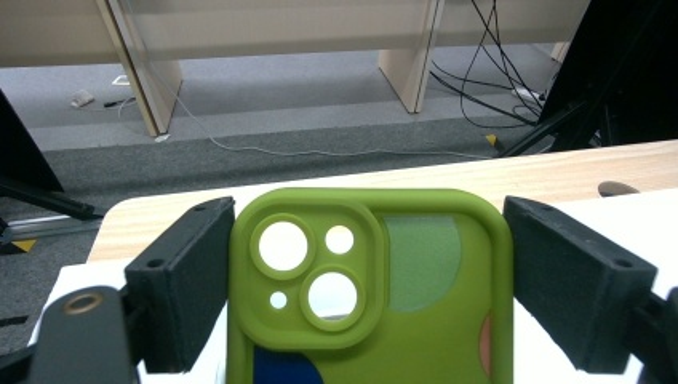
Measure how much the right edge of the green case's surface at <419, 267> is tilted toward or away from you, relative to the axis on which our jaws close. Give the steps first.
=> Normal (right, down, forward): (0.03, -0.03, -1.00)
Line between the fingertips: (1.00, 0.00, 0.00)
Result: 2° away from me
